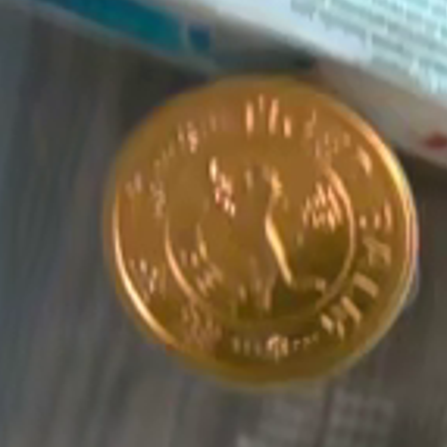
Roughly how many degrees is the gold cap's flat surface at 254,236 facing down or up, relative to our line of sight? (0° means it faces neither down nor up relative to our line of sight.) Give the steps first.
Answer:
Normal (right, down, forward): x=-0.12, y=-0.03, z=-0.99
Result: Up by 1 degree.
